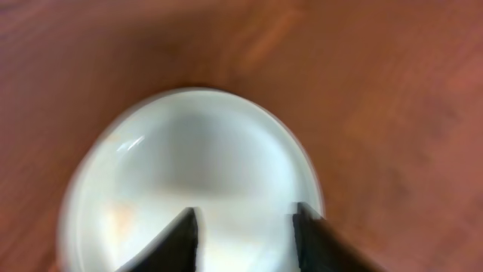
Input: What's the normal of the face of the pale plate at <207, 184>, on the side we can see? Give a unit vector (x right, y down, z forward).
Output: x=-0.04, y=-0.26, z=-0.96
